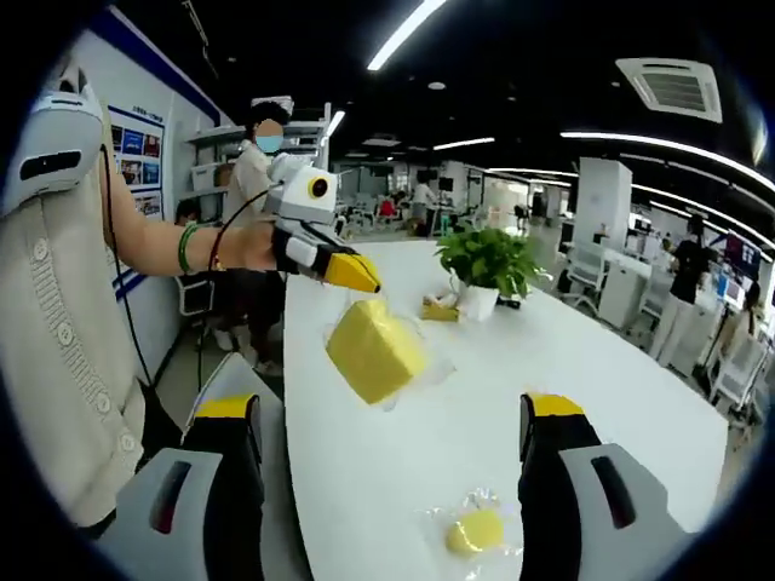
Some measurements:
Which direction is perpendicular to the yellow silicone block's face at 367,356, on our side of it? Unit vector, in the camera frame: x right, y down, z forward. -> x=-0.50, y=0.05, z=-0.86
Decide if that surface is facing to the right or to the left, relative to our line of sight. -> Left
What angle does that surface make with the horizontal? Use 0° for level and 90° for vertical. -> 74°
